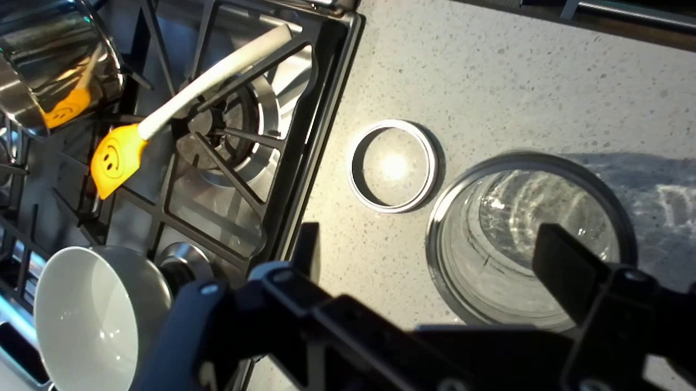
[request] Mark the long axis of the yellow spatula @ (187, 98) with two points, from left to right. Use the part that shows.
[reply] (79, 179) and (285, 23)
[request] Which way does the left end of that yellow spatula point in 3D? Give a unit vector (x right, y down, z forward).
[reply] [-0.83, 0.44, 0.35]
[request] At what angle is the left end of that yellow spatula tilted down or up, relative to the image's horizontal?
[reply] Down by 37°.
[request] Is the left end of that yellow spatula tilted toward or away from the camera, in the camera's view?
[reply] Away.
